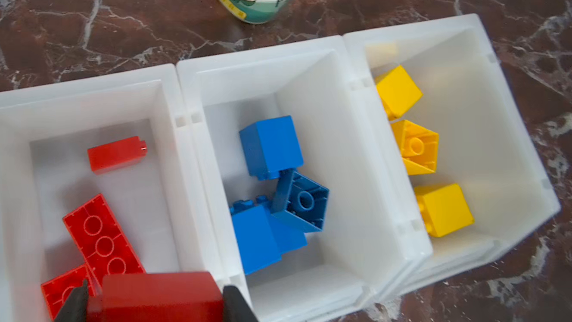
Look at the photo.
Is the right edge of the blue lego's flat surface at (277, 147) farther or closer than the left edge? Farther.
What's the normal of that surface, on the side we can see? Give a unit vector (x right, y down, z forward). (0.50, -0.15, -0.85)
